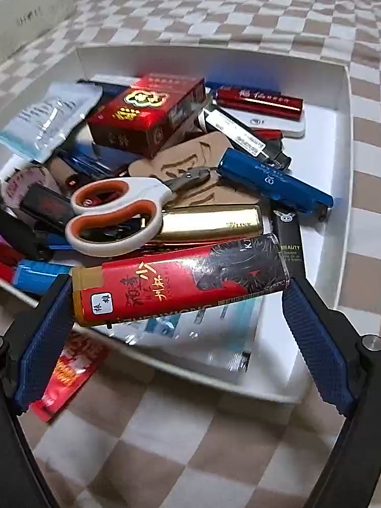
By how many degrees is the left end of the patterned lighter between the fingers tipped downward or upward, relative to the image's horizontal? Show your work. Ends: left (70, 300); right (284, 257)
Result: 11 deg down
